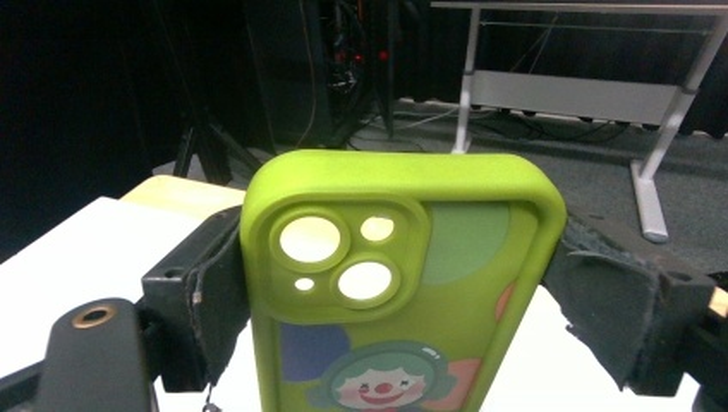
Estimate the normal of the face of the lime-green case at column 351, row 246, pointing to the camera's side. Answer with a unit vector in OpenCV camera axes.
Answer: x=0.13, y=0.50, z=-0.85
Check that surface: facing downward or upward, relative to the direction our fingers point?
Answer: Down.
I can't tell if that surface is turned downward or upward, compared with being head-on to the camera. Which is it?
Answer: Down.
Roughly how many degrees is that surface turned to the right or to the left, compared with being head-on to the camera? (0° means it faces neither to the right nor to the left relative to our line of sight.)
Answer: Right by 7°.
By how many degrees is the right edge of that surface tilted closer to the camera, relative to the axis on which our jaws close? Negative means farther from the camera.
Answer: -7
